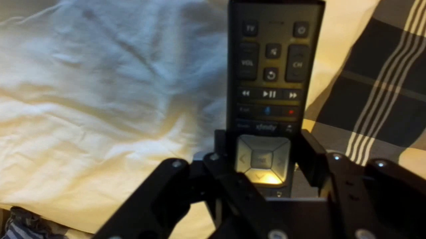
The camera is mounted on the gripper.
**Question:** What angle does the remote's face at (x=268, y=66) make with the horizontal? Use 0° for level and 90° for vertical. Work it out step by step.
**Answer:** Normal (right, down, forward): [-0.08, 0.38, -0.92]
Up: [0.08, 0.34, -0.94]
Result: 10°

